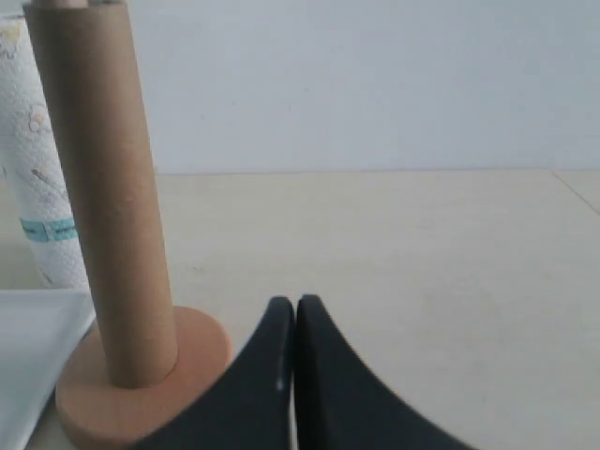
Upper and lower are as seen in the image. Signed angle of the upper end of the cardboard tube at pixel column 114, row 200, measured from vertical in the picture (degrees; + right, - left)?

-10

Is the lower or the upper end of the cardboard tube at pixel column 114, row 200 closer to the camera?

the upper end

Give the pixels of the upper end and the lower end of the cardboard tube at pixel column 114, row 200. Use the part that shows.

column 78, row 3 and column 147, row 386

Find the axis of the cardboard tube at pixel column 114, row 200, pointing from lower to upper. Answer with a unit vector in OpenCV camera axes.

[0.03, -0.86, -0.51]

